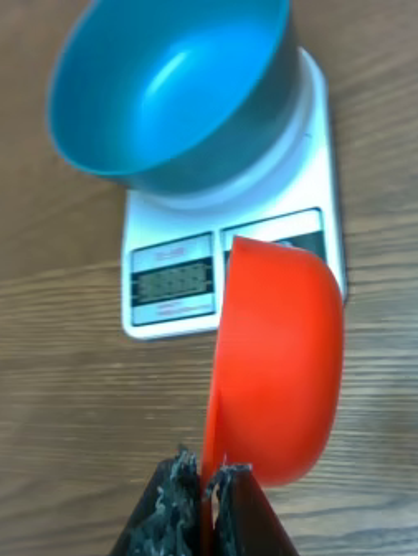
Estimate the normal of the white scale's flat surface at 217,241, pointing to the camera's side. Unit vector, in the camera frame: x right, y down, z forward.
[-0.48, -0.25, -0.84]
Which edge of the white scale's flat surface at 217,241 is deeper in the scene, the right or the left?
Left
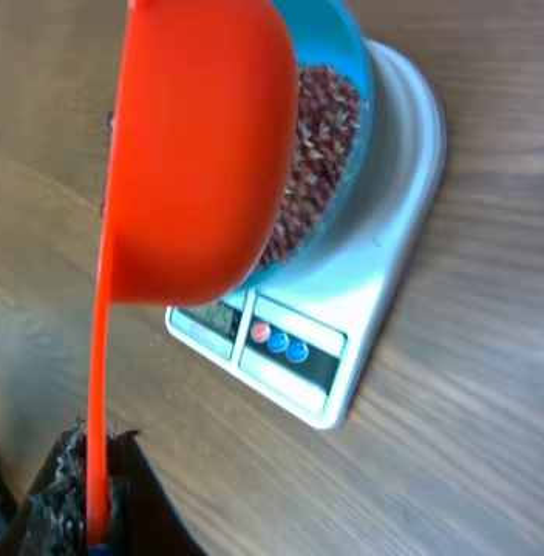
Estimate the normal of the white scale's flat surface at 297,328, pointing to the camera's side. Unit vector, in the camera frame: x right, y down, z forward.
[-0.60, 0.01, -0.80]
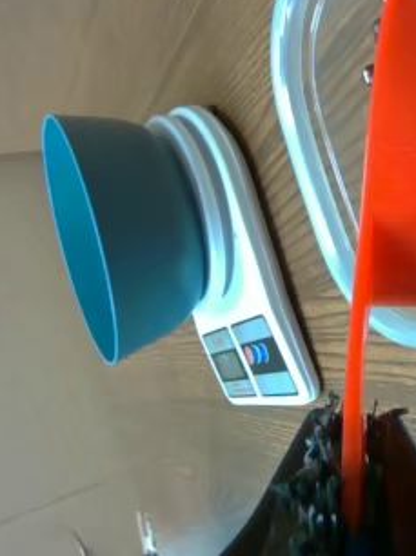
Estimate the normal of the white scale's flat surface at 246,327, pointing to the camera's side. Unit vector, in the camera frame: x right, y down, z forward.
[-0.89, 0.32, -0.33]
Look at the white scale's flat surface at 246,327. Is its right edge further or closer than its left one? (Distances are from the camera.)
Closer
